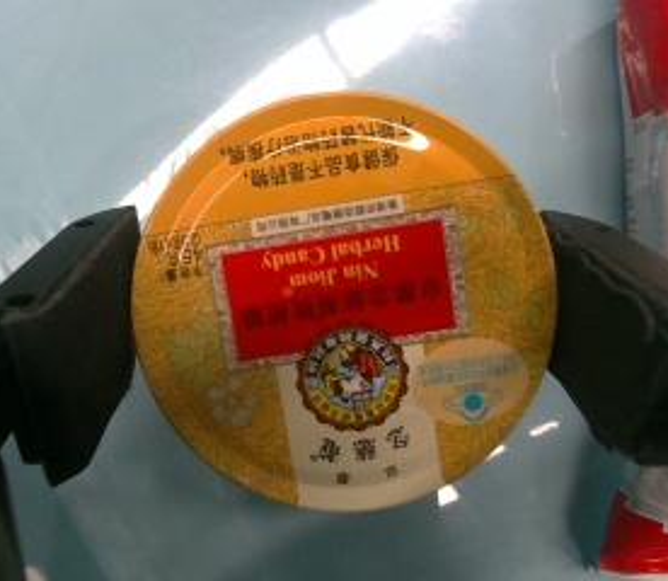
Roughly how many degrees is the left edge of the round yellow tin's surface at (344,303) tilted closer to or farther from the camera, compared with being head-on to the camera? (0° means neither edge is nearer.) 6 degrees closer
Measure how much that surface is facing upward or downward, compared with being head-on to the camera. 6 degrees down
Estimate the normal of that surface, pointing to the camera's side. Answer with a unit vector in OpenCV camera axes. x=0.08, y=0.08, z=-0.99
